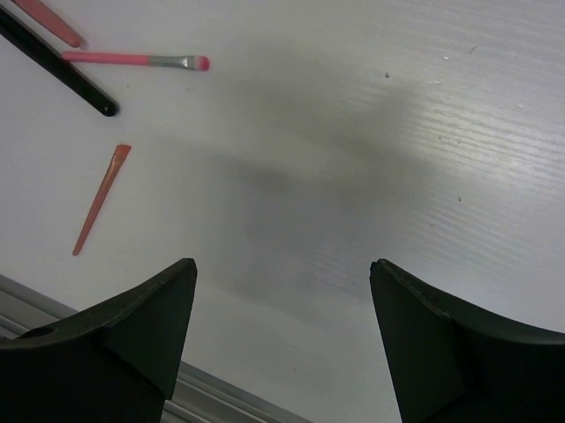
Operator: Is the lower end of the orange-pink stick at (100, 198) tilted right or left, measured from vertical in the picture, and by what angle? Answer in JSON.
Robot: {"direction": "left", "degrees": 25}
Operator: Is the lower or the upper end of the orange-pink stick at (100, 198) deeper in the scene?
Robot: Lower
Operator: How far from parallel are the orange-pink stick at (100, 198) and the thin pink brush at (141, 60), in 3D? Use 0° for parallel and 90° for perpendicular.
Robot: 60 degrees
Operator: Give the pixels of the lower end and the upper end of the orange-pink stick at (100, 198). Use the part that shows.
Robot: (74, 255) and (125, 144)
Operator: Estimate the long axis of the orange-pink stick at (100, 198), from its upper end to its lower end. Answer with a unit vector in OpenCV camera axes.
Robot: x=-0.55, y=0.75, z=0.37
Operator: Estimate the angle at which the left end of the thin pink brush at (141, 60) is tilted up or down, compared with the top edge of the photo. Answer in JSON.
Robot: {"direction": "up", "degrees": 3}
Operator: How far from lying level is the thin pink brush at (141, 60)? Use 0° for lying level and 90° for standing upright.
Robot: 0 degrees
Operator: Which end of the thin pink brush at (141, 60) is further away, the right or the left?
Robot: Left
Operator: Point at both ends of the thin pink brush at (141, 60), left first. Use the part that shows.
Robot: (62, 55) and (209, 63)
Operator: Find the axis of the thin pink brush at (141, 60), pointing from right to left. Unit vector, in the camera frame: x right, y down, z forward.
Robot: x=-0.96, y=-0.15, z=0.24
